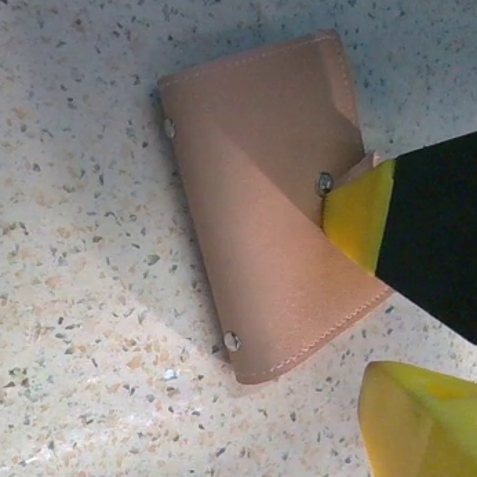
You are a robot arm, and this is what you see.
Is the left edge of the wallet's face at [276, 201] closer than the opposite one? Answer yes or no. yes
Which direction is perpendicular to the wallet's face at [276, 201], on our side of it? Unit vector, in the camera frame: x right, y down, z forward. (0.56, 0.05, -0.83)
